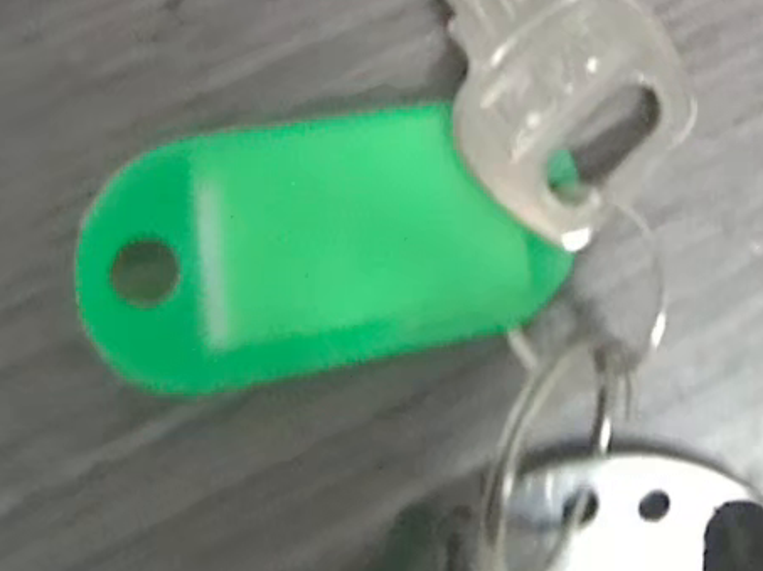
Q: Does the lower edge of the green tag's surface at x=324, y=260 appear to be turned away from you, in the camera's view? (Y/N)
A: Y
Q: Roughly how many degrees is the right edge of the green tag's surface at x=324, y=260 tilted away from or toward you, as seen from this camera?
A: Away by 2 degrees.
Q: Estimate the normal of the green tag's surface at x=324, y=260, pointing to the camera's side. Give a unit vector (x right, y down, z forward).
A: (0.09, 0.22, -0.97)
